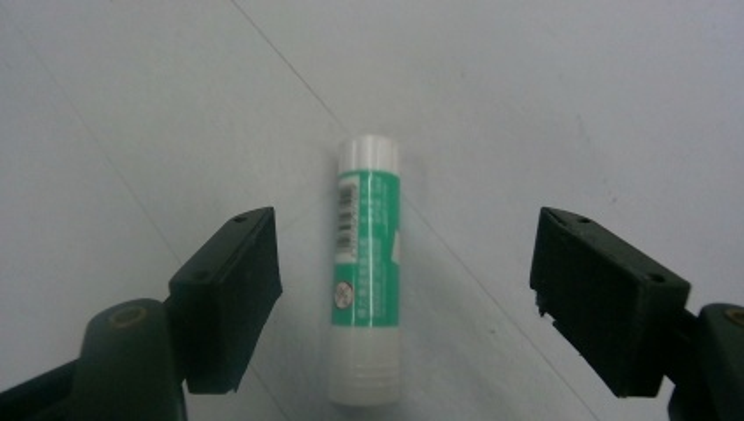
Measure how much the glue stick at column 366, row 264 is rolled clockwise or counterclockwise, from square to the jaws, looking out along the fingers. Clockwise by 2 degrees.
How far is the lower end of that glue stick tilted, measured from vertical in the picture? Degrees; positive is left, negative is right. 2
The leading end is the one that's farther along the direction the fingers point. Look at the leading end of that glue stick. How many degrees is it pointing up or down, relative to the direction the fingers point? Up by 60 degrees.
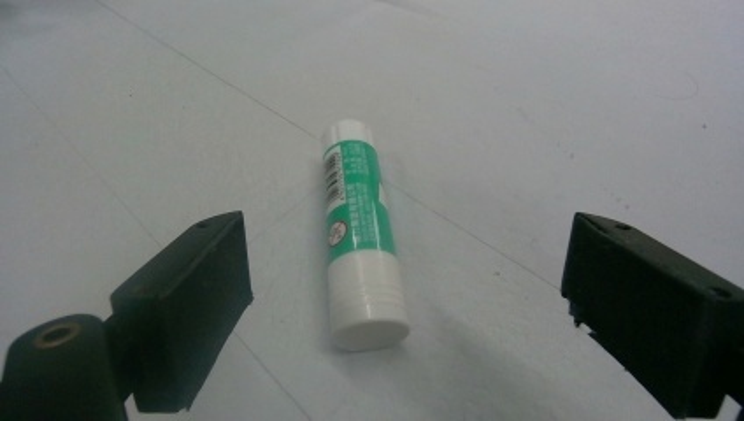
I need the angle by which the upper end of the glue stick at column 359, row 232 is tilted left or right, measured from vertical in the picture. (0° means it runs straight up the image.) Left by 7 degrees.
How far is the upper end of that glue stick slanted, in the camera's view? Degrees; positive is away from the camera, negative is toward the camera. 37
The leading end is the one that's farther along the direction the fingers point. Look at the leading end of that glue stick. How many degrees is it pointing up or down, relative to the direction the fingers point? Up by 35 degrees.
